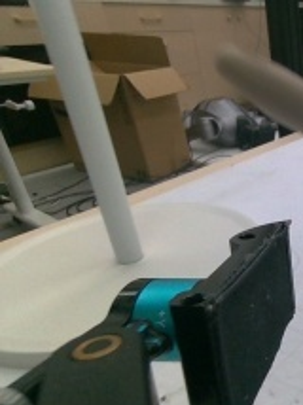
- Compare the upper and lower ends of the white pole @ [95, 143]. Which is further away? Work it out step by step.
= Ends: lower [131, 263]; upper [51, 0]
Axis, upper to lower (right, down, forward): (0.18, 0.90, 0.39)
Result: lower
